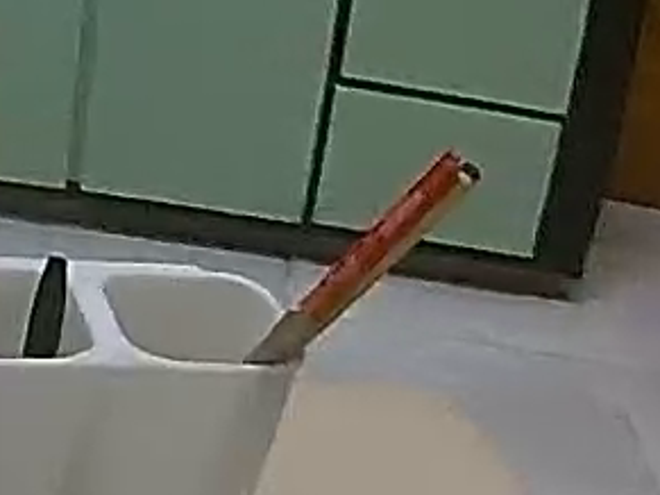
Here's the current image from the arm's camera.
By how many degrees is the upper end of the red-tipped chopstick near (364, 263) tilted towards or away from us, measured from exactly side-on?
20° towards us
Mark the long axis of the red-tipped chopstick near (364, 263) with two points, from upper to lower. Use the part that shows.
(465, 156) and (259, 368)
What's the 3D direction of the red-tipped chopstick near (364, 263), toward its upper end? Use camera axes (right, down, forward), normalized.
(0.66, -0.66, -0.35)
